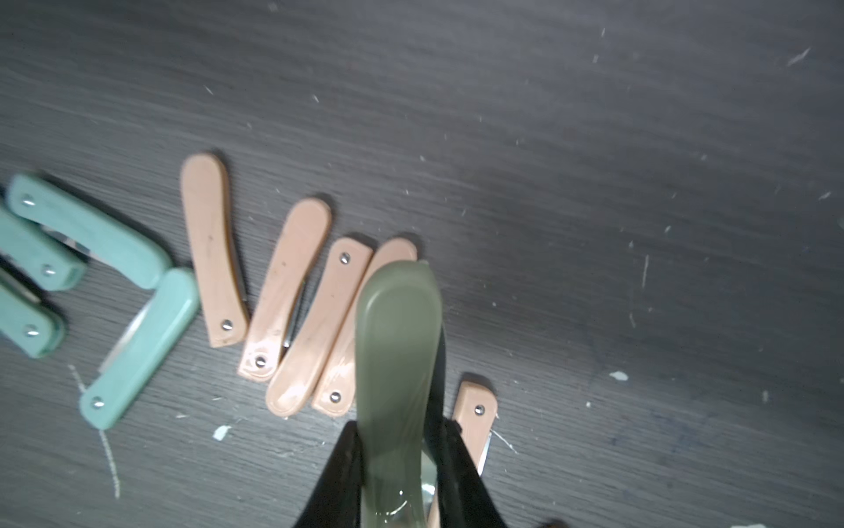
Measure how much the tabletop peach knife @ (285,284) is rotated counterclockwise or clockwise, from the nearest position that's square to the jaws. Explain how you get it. Ends: upper (315,198); lower (251,380)
Axis, lower to upper (right, down, forward): x=0.38, y=-0.92, z=-0.06
Fingers: x=-0.03, y=-0.44, z=0.90
Result: Clockwise by 24°.
